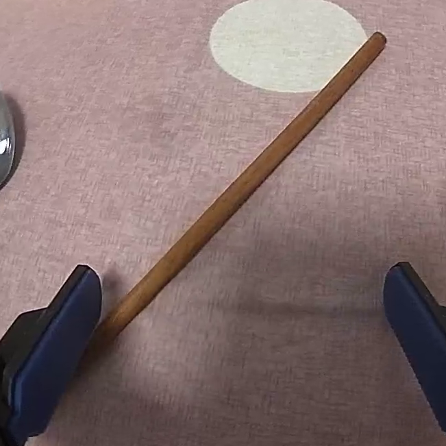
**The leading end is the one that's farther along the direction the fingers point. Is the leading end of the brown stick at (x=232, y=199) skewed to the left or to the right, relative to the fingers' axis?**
right

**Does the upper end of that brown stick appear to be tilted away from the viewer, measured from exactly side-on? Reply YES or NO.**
YES

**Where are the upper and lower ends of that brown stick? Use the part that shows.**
(x=383, y=35) and (x=78, y=359)

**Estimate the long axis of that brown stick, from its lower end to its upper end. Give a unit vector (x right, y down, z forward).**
(0.66, -0.71, 0.25)

